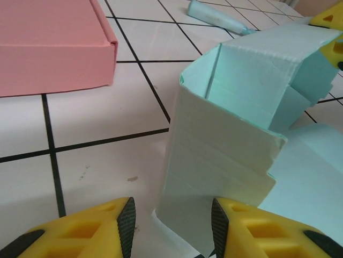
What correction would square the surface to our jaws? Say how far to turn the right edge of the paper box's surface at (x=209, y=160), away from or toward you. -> Turn it away from me by 33 degrees.
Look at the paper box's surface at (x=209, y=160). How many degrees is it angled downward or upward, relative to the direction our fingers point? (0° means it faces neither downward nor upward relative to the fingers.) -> Down by 8 degrees.
